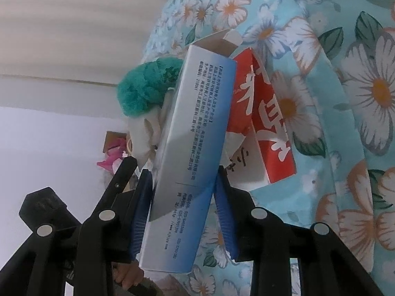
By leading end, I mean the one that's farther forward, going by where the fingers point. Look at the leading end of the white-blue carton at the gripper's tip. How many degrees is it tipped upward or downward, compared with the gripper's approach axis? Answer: Upward by 61 degrees.
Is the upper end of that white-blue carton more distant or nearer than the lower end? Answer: More distant.
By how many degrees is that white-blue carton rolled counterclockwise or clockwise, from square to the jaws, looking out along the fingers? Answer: Clockwise by 14 degrees.
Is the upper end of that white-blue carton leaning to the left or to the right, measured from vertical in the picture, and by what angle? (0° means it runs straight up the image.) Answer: To the right by 12 degrees.
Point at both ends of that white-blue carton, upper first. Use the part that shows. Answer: (216, 26) and (164, 273)
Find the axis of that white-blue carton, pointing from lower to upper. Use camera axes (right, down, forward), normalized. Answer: (0.20, -0.97, 0.14)
